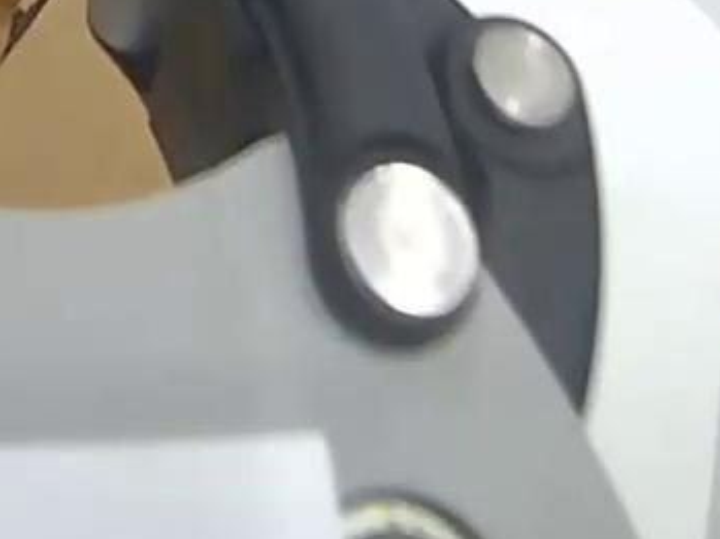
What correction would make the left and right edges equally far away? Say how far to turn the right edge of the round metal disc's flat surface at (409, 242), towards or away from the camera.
turn it towards the camera by 18°
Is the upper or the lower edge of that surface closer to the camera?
the lower edge
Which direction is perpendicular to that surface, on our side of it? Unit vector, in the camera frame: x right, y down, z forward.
x=0.26, y=-0.33, z=-0.91
